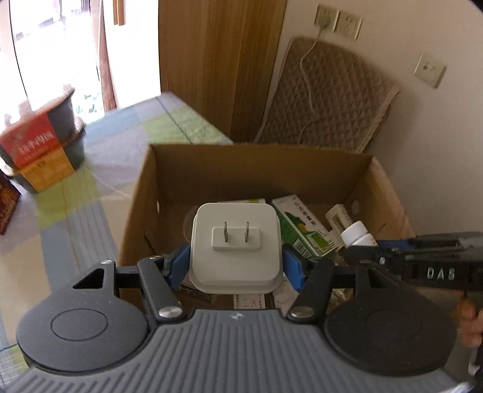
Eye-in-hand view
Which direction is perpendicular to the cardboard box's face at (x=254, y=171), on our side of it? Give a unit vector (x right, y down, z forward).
(0.09, 0.79, -0.61)
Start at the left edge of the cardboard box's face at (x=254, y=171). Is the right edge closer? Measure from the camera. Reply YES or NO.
NO
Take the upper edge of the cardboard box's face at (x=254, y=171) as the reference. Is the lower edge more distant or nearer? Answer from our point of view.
More distant
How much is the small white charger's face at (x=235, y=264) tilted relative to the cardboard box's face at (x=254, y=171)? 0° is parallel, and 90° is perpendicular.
79°
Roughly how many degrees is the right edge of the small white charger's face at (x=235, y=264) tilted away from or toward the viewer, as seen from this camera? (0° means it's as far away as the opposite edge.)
2° toward
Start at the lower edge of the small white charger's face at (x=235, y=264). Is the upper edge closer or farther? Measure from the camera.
Farther
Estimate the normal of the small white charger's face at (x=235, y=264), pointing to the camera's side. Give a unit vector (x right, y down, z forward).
(-0.01, -0.45, -0.89)
